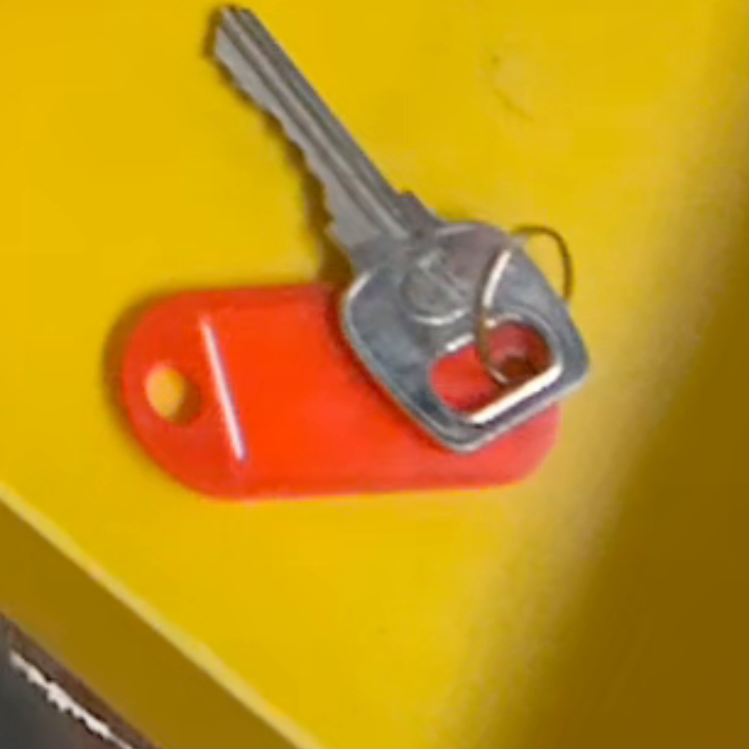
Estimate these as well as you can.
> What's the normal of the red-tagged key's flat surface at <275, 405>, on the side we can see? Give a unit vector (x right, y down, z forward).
(0.26, -0.20, -0.94)
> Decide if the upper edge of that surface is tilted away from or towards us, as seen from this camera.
away from us
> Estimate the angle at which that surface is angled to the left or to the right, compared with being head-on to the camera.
to the right by 13 degrees
